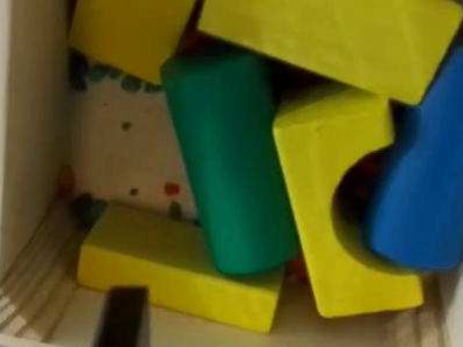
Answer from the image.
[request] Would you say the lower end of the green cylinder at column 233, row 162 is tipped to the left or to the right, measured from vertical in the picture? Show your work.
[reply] Ends: lower column 254, row 276; upper column 212, row 45
Result: To the right.
